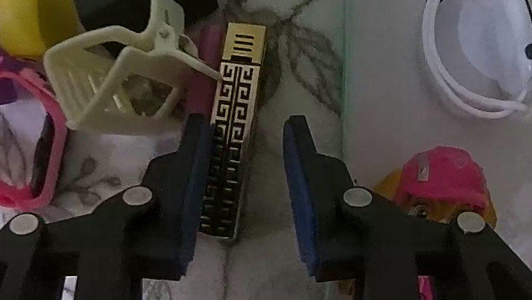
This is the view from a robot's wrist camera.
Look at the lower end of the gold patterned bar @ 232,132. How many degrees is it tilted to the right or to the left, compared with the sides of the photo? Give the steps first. Ends: lower 219,240; upper 246,23
Result: to the left by 7°
